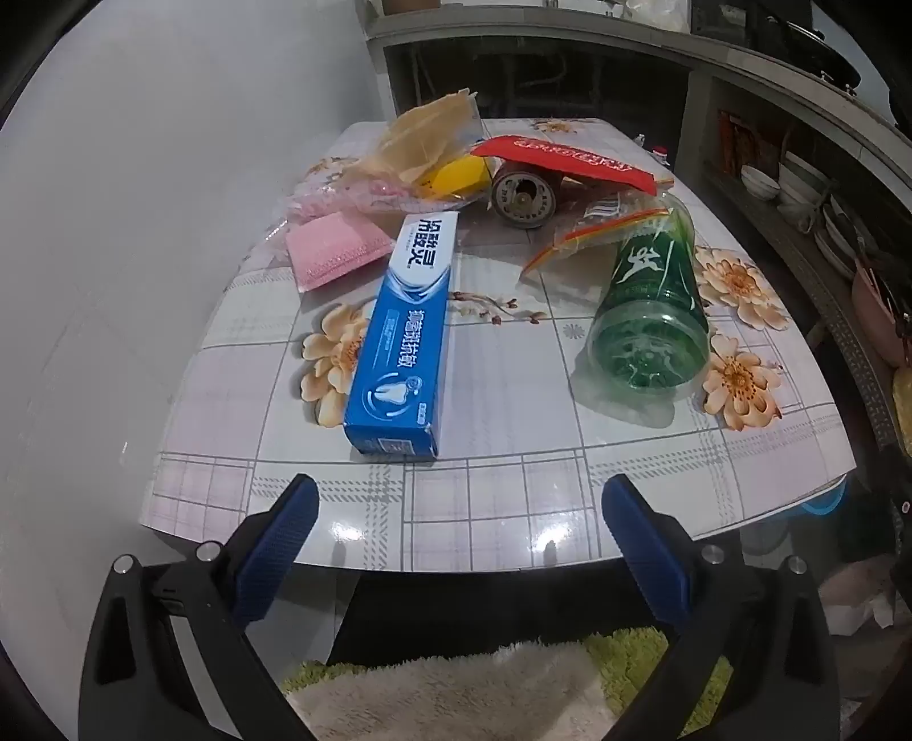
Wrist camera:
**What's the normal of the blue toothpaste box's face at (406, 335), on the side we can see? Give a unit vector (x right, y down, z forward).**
[-0.07, -0.59, -0.81]

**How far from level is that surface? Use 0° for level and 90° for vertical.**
1 degree

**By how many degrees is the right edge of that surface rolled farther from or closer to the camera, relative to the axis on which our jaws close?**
closer by 5 degrees

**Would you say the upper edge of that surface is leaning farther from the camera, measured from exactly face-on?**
yes

